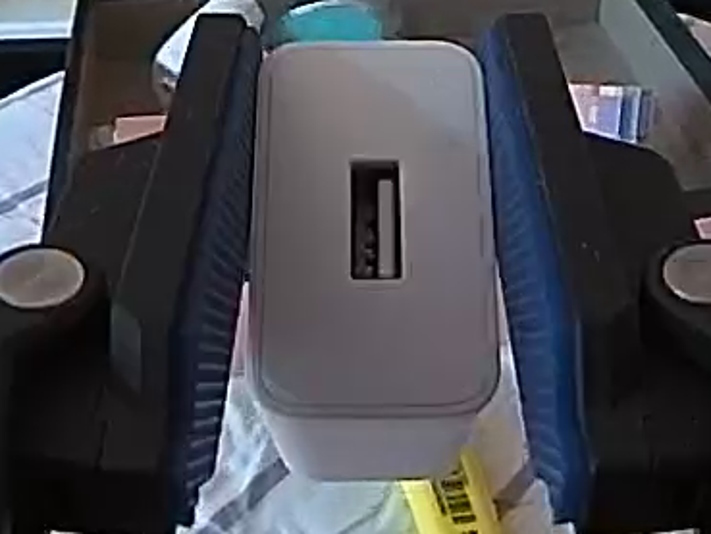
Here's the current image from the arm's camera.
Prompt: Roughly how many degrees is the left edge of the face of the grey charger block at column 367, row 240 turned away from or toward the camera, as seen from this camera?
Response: Toward by 1 deg

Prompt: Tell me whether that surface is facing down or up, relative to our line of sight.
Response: Up

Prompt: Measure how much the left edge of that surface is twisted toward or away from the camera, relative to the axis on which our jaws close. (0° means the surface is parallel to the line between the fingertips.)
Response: 0 deg

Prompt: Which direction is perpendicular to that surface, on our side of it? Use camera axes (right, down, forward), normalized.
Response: [0.00, -0.21, -0.98]

